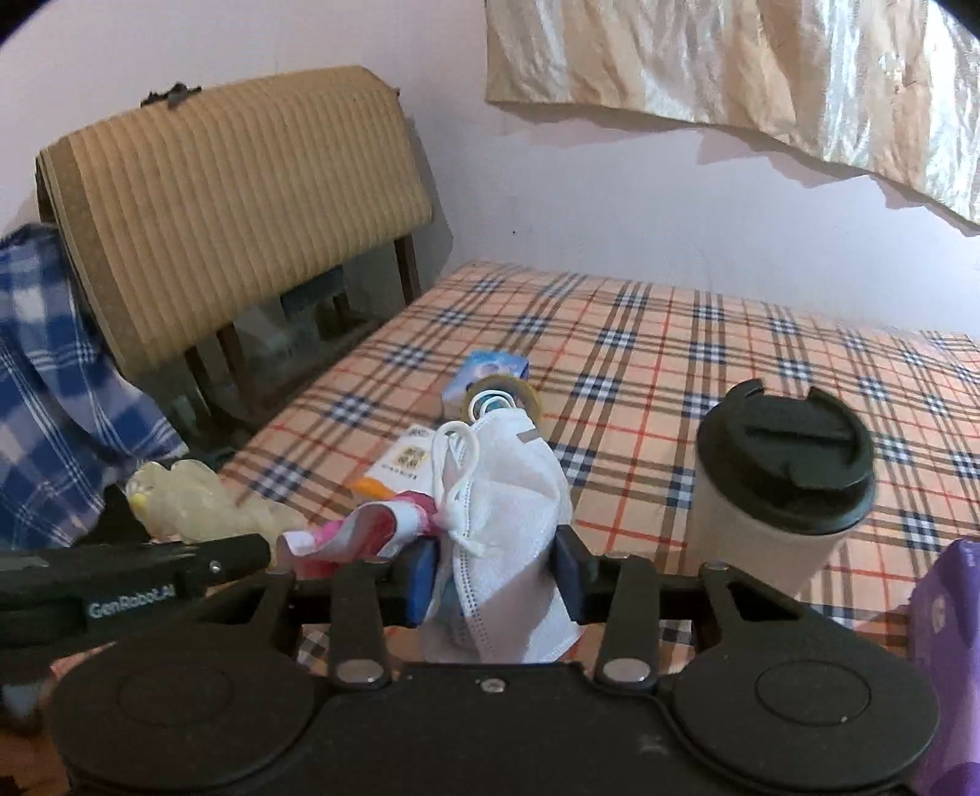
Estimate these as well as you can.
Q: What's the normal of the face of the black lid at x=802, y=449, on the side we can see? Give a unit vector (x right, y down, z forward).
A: (-0.10, -0.83, -0.54)
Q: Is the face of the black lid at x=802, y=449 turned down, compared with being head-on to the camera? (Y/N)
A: N
